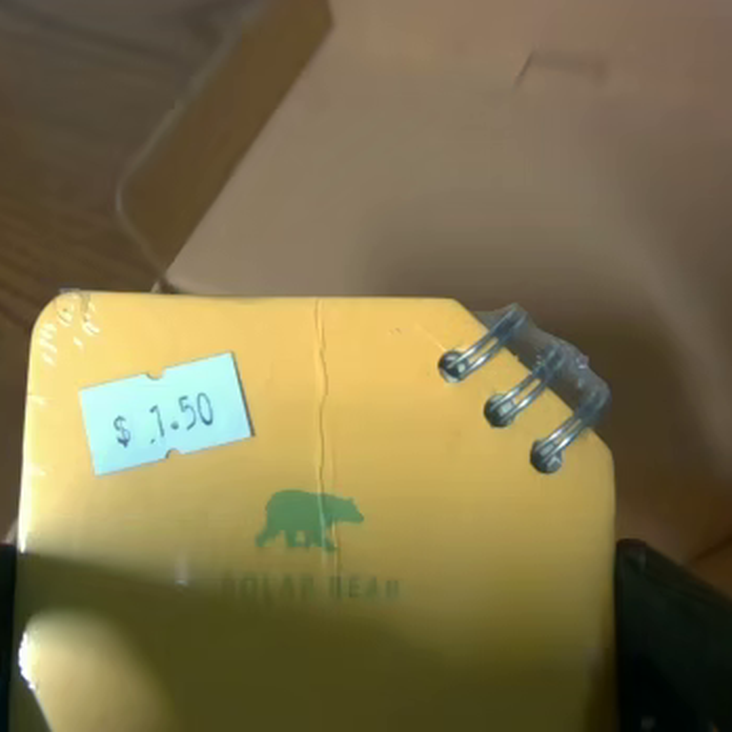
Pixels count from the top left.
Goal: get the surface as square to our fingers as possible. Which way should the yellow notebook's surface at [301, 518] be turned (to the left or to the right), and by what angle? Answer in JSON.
{"turn": "none", "degrees": 0}

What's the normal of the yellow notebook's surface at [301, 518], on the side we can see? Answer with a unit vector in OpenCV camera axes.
(0.09, -0.21, -0.97)

